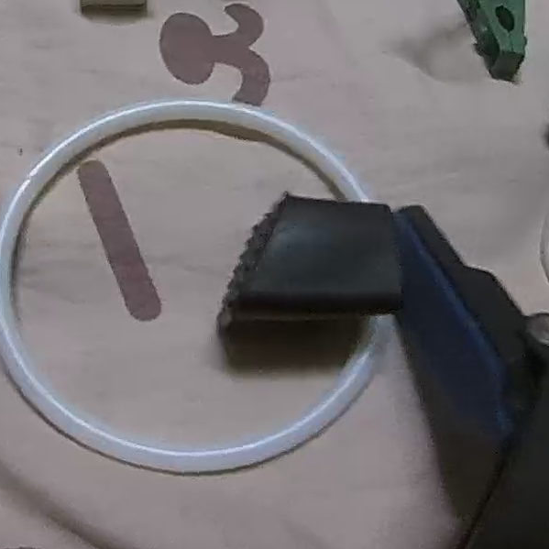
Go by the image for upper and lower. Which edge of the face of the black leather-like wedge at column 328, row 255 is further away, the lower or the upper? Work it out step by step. Normal (right, down, forward): x=0.23, y=-0.35, z=-0.91
Result: Upper
